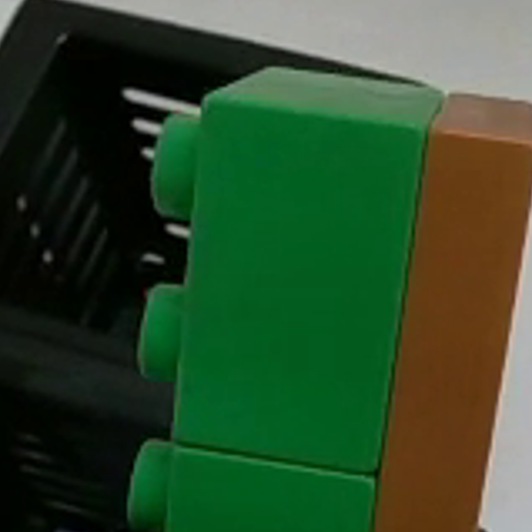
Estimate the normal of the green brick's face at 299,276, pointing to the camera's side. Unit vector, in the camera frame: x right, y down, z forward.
x=-0.17, y=0.23, z=-0.96
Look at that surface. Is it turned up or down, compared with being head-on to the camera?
down
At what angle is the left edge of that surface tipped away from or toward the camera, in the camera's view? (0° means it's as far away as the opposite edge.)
9° away
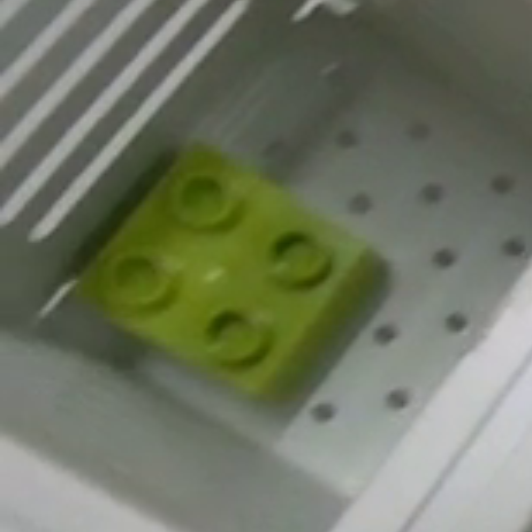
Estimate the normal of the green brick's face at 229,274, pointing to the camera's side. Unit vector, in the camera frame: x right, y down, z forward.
x=-0.21, y=-0.18, z=-0.96
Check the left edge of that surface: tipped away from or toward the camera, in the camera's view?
away
